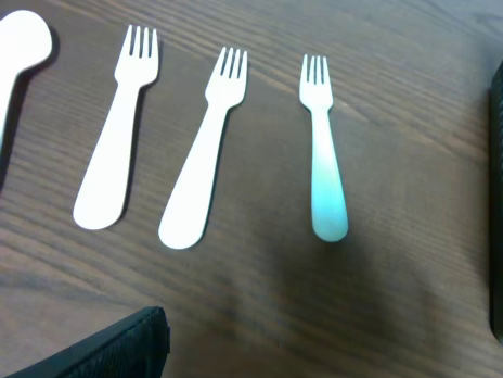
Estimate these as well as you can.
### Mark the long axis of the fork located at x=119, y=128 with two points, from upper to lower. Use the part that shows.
x=145, y=25 and x=93, y=229

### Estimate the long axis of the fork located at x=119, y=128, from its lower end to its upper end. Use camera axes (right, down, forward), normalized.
[0.00, -0.84, 0.55]

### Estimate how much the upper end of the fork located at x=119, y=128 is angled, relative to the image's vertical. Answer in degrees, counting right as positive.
14

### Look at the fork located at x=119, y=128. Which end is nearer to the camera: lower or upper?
the lower end

